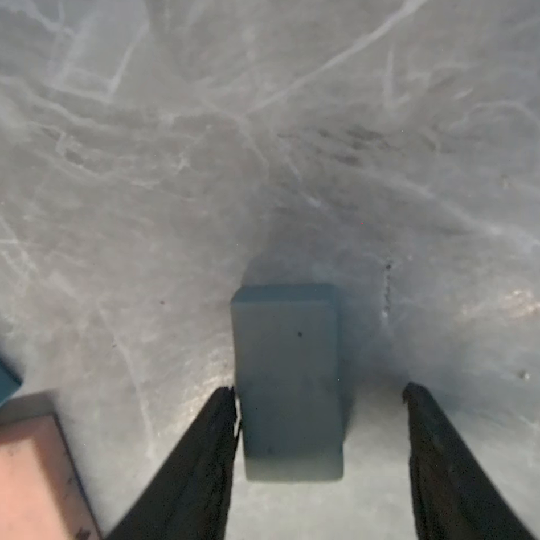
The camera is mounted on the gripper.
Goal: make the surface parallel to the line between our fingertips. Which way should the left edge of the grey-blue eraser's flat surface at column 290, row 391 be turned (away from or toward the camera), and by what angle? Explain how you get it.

Normal (right, down, forward): x=-0.13, y=0.26, z=-0.96
Line between the fingertips: x=0.99, y=0.02, z=-0.14
Result: turn it away from the camera by 1 degree

